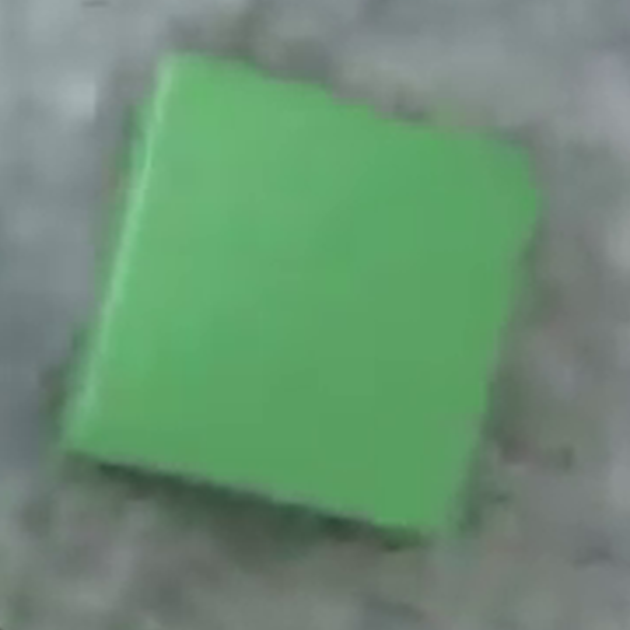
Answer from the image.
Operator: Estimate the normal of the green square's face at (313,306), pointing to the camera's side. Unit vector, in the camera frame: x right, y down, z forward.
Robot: [0.31, -0.04, -0.95]
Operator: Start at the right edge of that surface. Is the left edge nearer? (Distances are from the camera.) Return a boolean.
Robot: true
